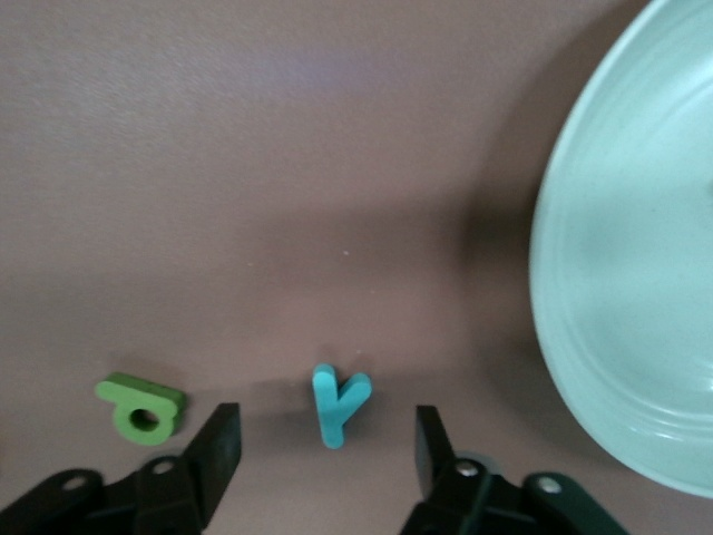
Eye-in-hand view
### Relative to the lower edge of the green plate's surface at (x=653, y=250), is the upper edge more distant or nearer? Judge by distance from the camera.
Nearer

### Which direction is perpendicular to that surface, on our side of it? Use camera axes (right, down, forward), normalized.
(0.06, 0.22, -0.97)

